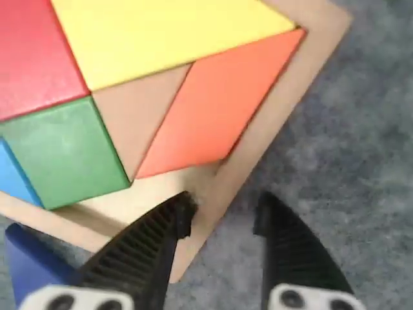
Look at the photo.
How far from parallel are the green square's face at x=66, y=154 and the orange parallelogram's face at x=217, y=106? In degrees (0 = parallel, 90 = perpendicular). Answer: 1°
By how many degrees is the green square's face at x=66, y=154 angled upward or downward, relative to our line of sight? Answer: 25° downward
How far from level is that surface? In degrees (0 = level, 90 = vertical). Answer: 3°
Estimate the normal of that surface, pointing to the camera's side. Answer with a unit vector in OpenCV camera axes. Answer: [0.00, 0.39, -0.92]
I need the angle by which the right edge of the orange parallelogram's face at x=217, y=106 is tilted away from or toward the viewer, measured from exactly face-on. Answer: 2° away from the viewer
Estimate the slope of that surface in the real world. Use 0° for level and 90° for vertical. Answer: 3°
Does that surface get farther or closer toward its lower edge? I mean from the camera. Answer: farther
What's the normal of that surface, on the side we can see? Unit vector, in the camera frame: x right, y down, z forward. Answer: [0.00, 0.38, -0.92]
